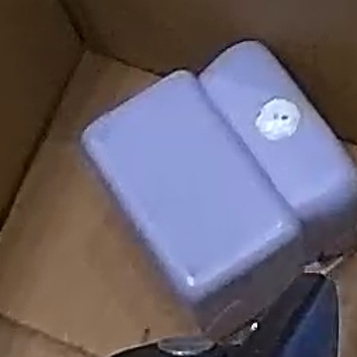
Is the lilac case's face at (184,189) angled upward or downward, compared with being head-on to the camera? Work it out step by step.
Normal (right, down, forward): (-0.27, -0.31, -0.91)
Result: Up
